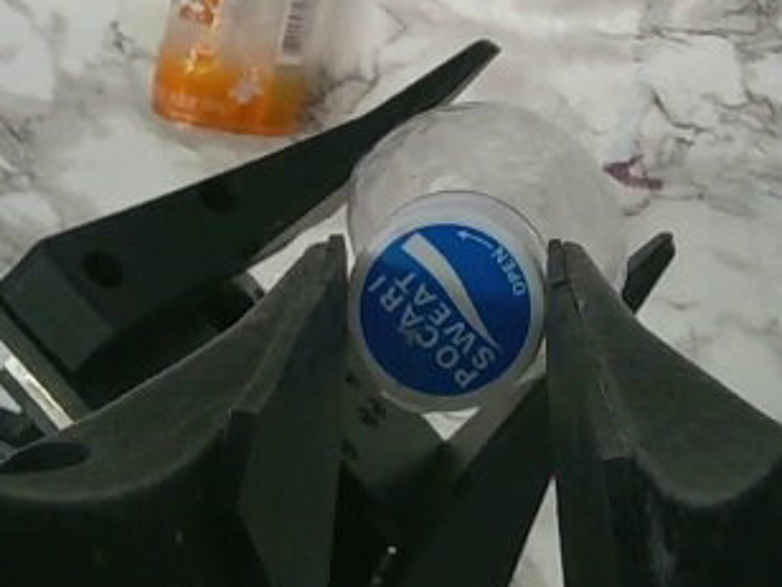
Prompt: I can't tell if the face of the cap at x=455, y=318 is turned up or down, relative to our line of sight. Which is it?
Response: down

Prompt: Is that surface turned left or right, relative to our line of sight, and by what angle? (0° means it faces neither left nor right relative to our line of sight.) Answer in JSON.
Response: {"direction": "left", "degrees": 1}

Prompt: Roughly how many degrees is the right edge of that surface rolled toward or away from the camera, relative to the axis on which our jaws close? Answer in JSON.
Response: {"direction": "away", "degrees": 2}

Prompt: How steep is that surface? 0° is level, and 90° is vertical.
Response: 18 degrees

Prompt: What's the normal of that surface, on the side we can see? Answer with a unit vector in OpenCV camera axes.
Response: x=-0.07, y=0.21, z=-0.97

